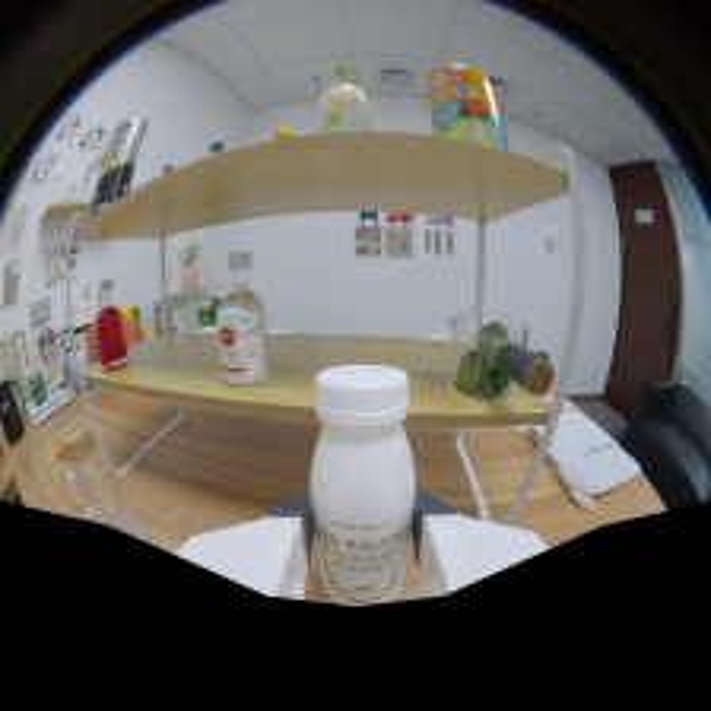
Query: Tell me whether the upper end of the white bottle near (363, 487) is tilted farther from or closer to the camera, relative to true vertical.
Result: farther
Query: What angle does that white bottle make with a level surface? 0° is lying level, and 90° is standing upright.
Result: 77°
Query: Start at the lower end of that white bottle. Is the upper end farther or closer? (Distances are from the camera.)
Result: closer
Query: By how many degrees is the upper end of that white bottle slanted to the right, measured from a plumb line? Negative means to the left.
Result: -5
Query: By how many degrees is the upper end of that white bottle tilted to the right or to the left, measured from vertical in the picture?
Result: left by 3°
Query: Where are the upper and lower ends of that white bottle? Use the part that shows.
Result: (357, 365) and (368, 604)
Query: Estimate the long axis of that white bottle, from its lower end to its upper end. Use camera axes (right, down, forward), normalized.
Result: (-0.05, -0.99, -0.10)
